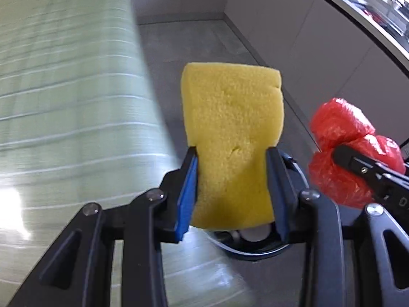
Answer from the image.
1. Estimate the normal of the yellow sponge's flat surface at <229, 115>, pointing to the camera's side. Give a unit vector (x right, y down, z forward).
(0.06, -0.18, -0.98)
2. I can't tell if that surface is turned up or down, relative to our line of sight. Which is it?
up
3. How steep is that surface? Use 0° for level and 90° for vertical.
18°
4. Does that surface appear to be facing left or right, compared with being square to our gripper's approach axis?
right
